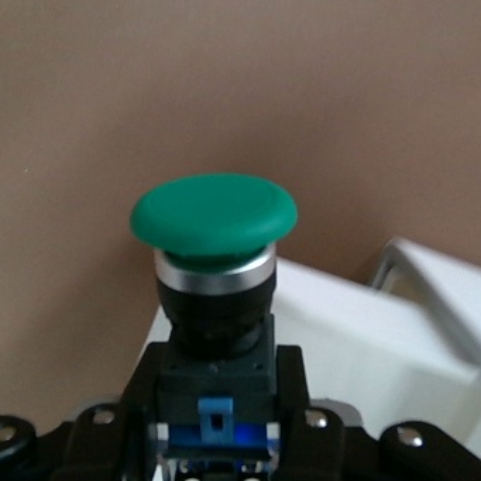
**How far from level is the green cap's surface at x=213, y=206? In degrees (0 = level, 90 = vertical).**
83°

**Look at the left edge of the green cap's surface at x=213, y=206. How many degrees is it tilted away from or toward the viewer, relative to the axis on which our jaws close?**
0°

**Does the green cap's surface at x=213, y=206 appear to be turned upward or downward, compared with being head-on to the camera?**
Up

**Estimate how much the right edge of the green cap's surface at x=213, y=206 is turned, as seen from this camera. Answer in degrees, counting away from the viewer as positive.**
-5

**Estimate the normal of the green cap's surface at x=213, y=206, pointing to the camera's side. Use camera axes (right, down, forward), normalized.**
(-0.02, -0.87, -0.50)

